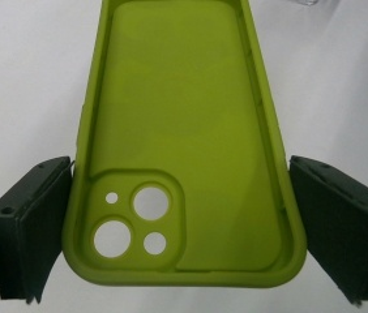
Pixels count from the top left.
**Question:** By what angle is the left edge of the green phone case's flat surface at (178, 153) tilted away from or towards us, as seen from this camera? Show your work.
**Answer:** Normal (right, down, forward): x=0.08, y=-0.48, z=-0.88
Result: 4° towards

